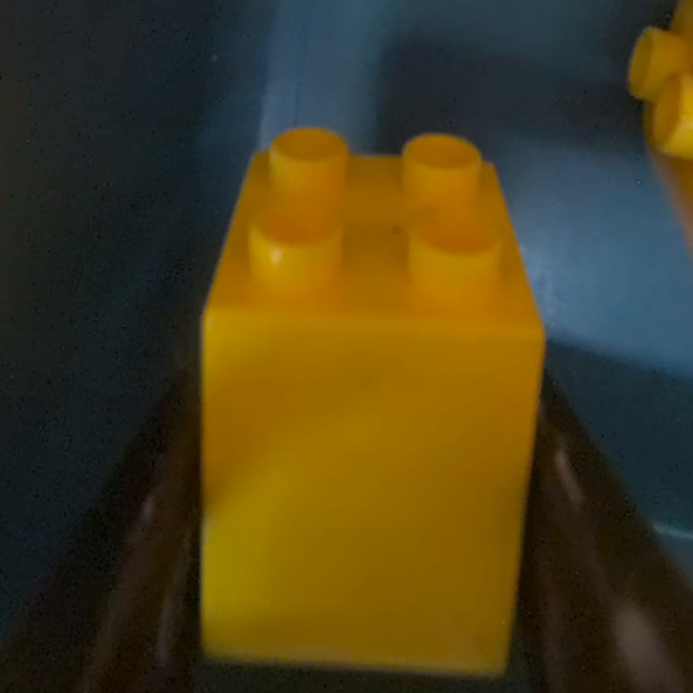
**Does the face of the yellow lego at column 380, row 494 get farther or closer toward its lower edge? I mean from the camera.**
Farther

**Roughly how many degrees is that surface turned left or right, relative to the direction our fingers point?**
4 deg left

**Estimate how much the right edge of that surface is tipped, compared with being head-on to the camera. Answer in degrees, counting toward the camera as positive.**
3

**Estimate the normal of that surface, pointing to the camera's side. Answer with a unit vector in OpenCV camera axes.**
(-0.07, 0.56, -0.82)

